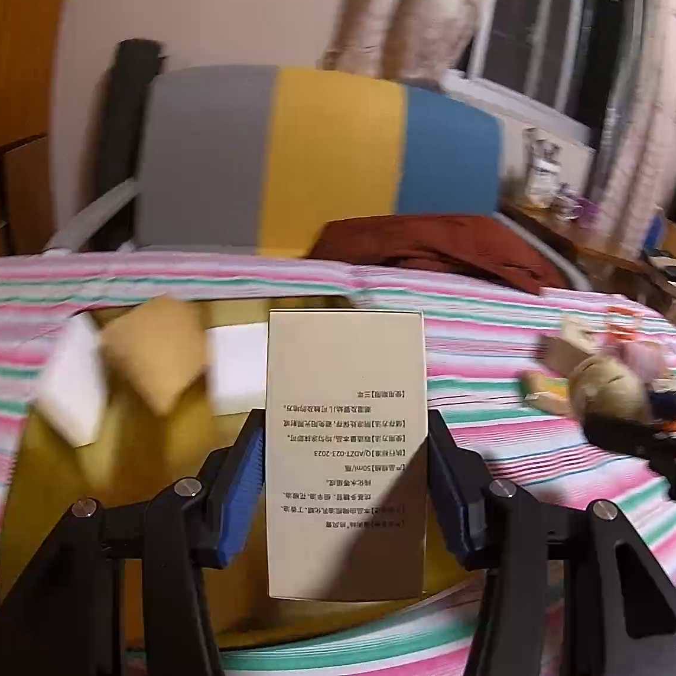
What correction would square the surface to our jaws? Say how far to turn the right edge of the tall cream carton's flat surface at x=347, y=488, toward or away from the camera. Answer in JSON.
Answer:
{"turn": "away", "degrees": 1}
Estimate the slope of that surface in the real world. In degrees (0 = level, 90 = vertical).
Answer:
37 degrees.
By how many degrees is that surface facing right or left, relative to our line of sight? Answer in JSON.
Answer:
{"direction": "none", "degrees": 0}
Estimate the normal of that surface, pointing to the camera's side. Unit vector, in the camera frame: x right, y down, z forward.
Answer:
(-0.02, -0.30, -0.95)
